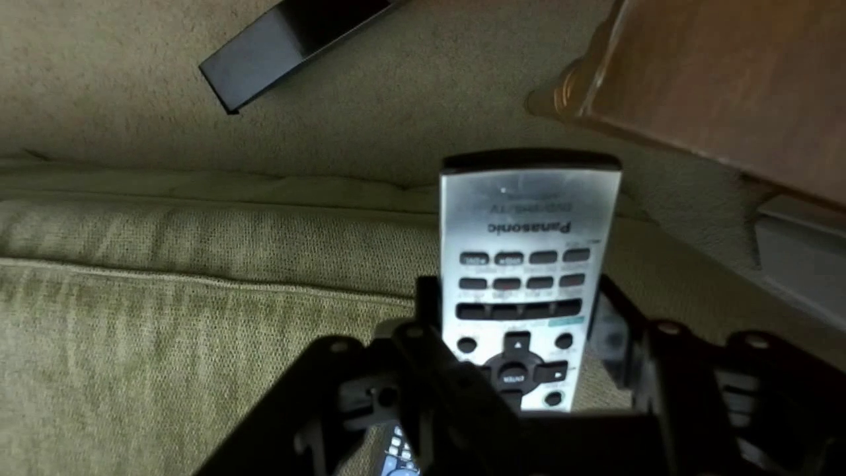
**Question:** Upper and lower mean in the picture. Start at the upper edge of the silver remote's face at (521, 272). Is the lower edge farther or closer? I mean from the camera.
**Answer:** Farther

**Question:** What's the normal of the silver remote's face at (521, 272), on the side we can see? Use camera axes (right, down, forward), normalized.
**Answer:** (0.06, 0.39, -0.92)

